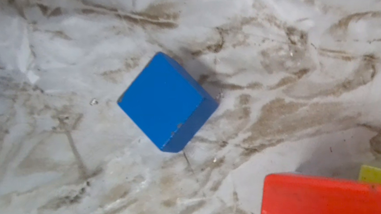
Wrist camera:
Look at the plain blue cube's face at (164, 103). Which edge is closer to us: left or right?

Right.

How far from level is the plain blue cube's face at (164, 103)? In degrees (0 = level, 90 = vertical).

0 deg.

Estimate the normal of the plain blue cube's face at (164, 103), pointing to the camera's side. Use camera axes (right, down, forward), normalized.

x=-0.48, y=-0.16, z=-0.86

